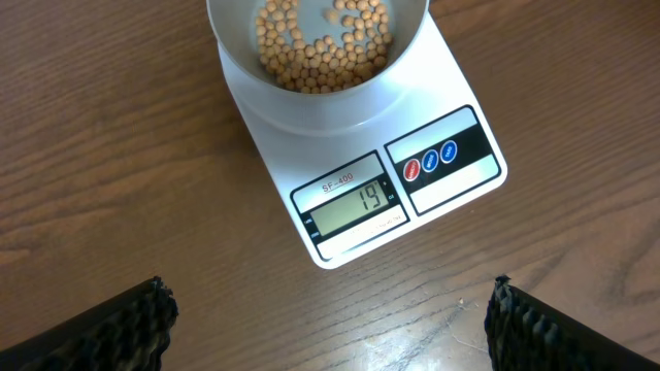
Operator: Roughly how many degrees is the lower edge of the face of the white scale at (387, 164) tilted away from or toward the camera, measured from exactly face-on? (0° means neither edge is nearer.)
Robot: 4° toward.
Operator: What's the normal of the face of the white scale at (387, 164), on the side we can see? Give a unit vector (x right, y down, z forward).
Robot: x=0.00, y=0.00, z=-1.00
